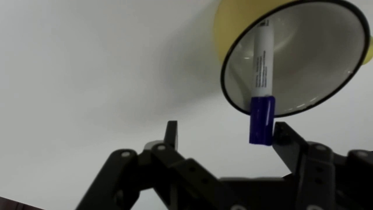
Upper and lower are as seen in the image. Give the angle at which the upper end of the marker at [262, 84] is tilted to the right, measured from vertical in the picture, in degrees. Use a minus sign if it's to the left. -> 1
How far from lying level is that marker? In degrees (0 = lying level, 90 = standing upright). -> 46 deg
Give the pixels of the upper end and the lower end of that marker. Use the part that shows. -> [264, 20] and [261, 144]
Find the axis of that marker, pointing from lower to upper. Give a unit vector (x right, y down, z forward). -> x=0.03, y=-1.00, z=0.04
